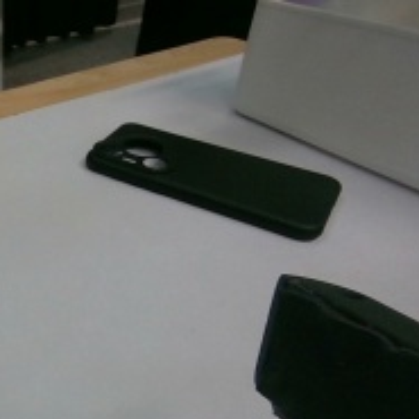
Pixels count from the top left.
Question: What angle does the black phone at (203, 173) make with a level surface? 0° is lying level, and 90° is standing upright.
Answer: 0°

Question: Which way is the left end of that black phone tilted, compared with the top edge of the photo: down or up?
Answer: Up

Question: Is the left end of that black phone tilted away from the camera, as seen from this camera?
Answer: Yes

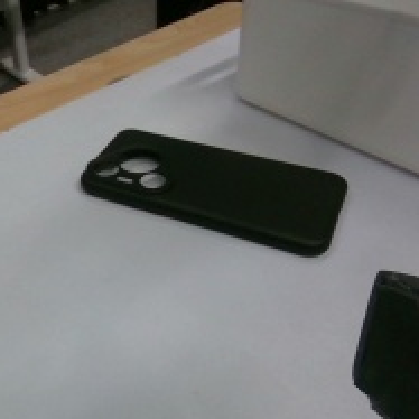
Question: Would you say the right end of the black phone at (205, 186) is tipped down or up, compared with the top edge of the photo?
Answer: Down

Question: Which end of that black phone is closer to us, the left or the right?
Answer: The right end

